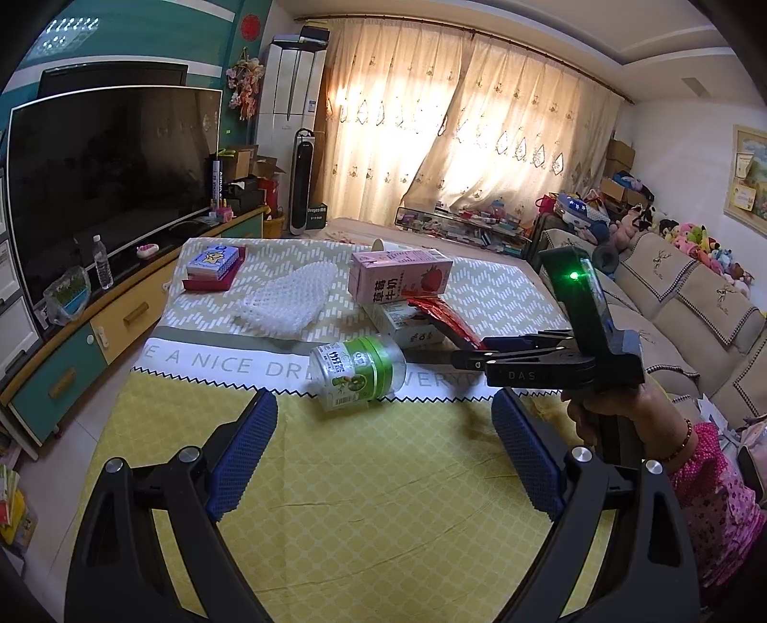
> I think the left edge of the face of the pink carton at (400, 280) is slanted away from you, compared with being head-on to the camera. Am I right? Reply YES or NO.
NO
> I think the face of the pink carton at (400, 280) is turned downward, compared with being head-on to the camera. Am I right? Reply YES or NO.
YES
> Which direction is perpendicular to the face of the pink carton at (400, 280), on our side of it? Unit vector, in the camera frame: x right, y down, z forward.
(0.48, 0.49, -0.73)
